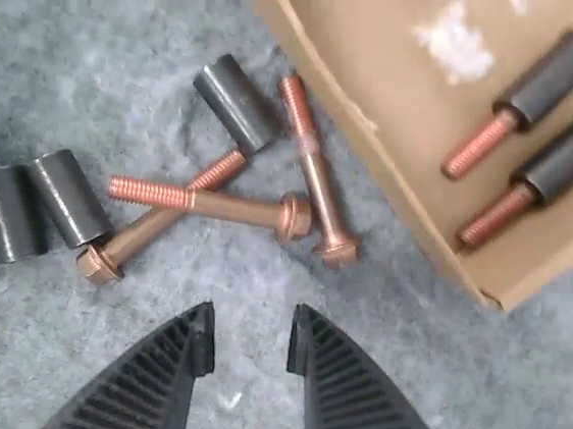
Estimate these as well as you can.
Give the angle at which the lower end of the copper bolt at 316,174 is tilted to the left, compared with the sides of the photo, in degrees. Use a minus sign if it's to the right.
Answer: -16
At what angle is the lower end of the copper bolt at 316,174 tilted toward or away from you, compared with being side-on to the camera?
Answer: 5° toward
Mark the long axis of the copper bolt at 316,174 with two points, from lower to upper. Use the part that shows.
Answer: 343,266 and 288,76
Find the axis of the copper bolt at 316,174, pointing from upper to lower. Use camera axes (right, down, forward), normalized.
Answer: x=0.28, y=0.96, z=-0.02
